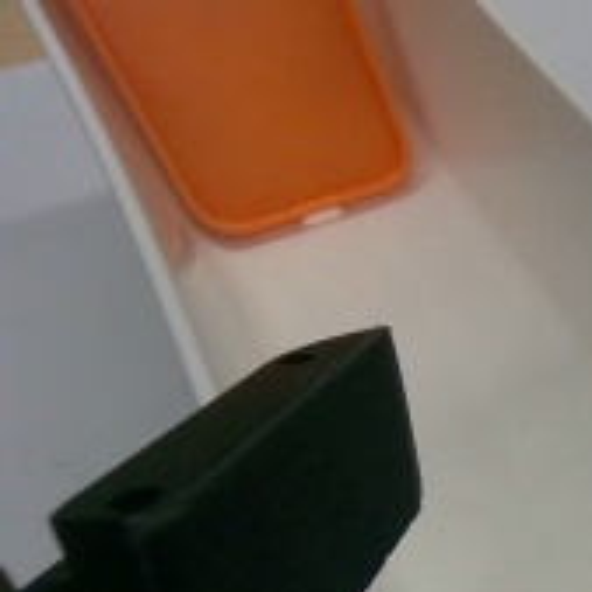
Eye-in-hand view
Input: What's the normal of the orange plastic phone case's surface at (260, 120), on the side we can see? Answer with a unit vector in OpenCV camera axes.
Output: (0.09, 0.25, -0.96)
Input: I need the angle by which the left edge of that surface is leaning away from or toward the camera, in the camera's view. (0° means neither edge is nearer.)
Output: 4 degrees toward.
